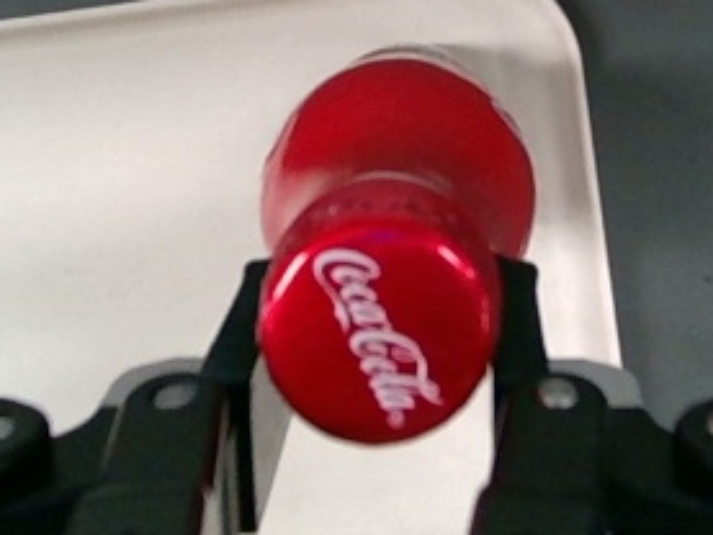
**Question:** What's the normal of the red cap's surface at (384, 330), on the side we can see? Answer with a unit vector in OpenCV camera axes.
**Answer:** (-0.11, 0.39, -0.92)

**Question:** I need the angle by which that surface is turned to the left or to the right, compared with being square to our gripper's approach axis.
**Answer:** left by 1 deg

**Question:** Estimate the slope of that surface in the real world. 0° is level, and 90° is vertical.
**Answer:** 11 deg

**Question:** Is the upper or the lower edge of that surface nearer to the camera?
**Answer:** upper

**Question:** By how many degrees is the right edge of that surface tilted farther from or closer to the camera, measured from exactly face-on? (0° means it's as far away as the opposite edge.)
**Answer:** closer by 5 deg

